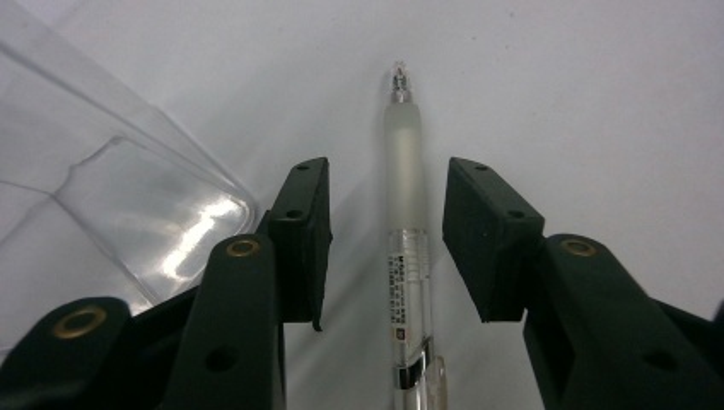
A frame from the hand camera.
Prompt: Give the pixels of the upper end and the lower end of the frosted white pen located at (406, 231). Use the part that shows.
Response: (398, 63) and (415, 409)

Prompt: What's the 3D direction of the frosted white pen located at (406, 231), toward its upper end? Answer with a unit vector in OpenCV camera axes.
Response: x=-0.02, y=-0.97, z=0.24

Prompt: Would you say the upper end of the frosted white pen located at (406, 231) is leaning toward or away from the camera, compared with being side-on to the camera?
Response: away

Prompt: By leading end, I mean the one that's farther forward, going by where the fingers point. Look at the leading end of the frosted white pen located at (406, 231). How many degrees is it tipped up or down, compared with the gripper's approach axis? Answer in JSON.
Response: {"direction": "up", "degrees": 59}

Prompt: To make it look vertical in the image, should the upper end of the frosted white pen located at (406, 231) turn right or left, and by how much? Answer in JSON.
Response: {"turn": "right", "degrees": 3}

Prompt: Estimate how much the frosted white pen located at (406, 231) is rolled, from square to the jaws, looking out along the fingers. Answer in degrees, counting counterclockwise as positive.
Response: 1

